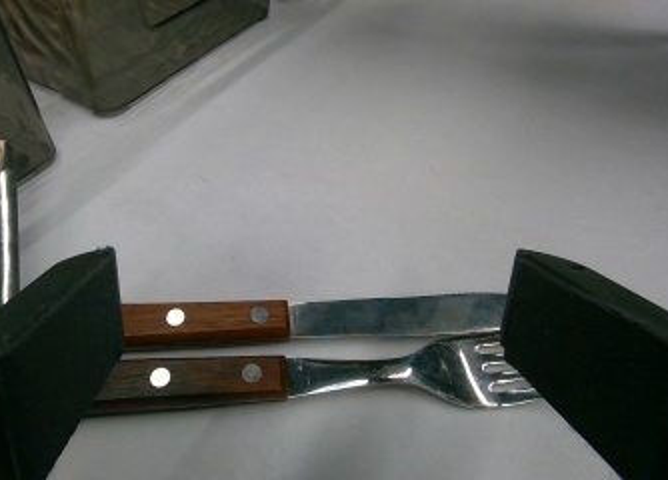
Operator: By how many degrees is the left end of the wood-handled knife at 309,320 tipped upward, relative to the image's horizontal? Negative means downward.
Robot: -2
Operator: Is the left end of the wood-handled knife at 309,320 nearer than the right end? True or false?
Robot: True.
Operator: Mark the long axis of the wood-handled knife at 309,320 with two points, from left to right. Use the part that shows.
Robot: 122,328 and 507,312
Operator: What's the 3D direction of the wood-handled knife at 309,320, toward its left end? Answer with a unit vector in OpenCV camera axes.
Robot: [-0.96, 0.02, -0.26]
